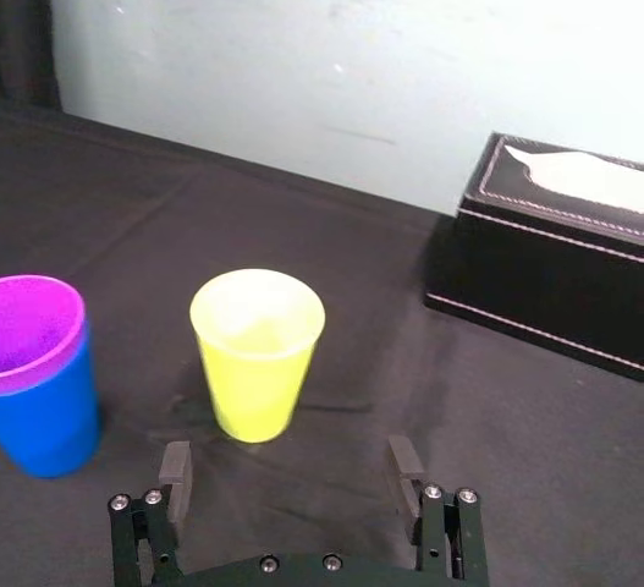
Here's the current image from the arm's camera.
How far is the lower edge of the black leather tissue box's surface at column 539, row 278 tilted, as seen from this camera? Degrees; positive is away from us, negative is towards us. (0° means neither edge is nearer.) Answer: 33
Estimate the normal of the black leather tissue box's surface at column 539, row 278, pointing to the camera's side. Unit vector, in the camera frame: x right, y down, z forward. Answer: x=-0.40, y=0.56, z=-0.72
